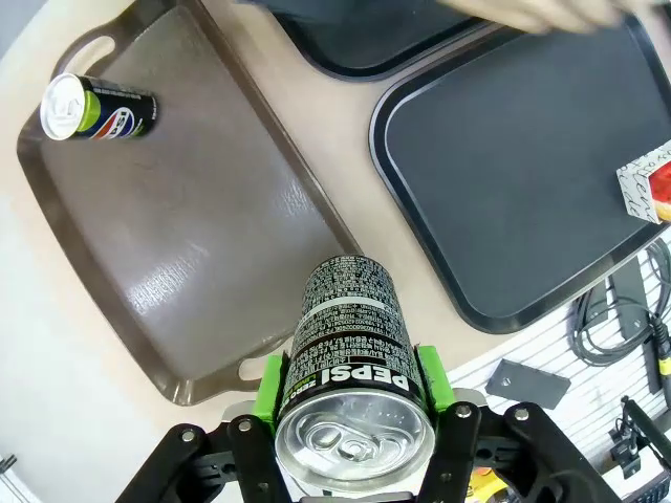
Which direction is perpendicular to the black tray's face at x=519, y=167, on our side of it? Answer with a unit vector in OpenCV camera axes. x=-0.08, y=0.27, z=-0.96
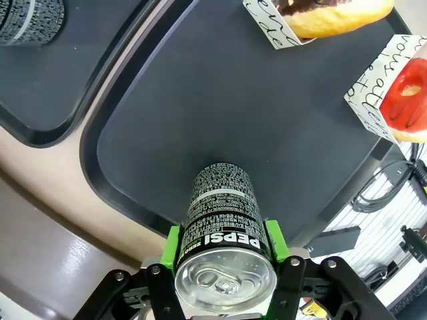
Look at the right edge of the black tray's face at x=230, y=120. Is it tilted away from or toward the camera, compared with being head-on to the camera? Away from the camera
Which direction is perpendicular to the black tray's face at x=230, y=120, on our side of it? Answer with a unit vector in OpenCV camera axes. x=0.08, y=0.37, z=-0.92
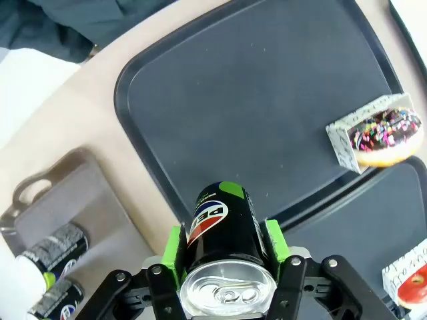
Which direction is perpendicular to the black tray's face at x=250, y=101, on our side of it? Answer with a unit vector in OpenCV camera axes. x=-0.06, y=0.17, z=-0.98
